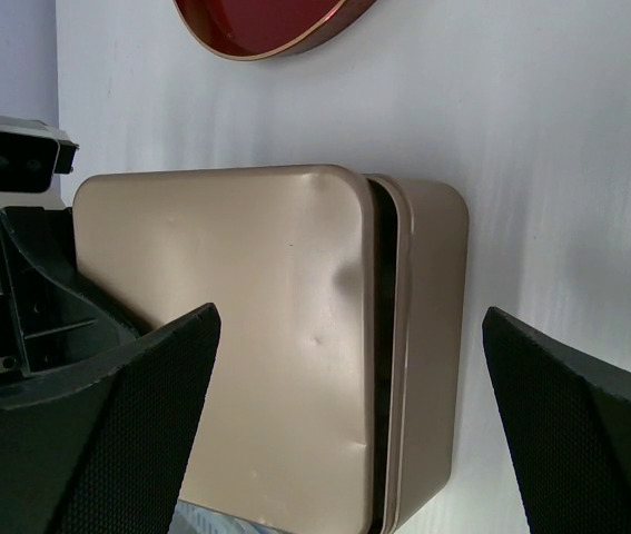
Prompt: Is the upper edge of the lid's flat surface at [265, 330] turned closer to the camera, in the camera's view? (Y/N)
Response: Y

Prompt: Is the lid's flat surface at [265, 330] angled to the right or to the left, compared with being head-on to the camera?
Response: to the left

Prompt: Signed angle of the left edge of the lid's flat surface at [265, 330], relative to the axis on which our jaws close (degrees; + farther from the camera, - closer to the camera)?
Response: 23

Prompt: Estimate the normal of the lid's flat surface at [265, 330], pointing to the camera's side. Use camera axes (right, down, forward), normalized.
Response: x=-0.48, y=0.13, z=-0.87

